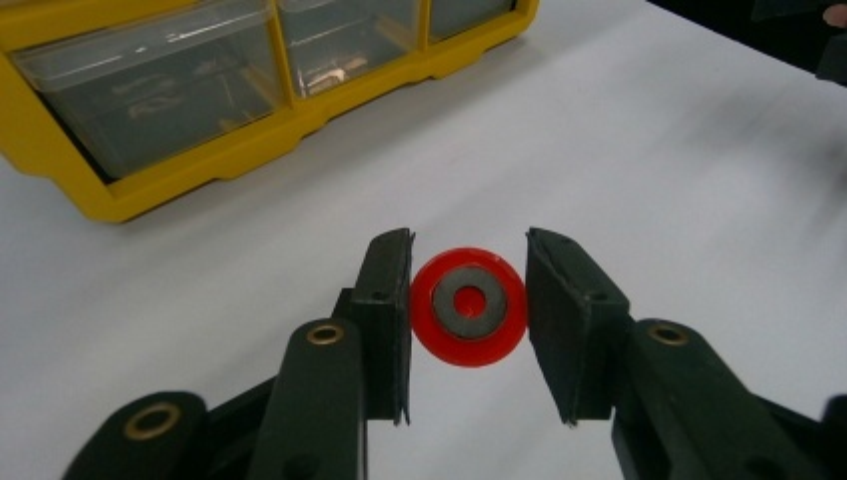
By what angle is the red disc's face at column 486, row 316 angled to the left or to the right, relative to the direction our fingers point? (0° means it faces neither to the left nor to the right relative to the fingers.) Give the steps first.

Normal (right, down, forward): x=0.12, y=-0.06, z=-0.99
Fingers: x=0.00, y=-0.30, z=0.95
Result: To the right by 8°

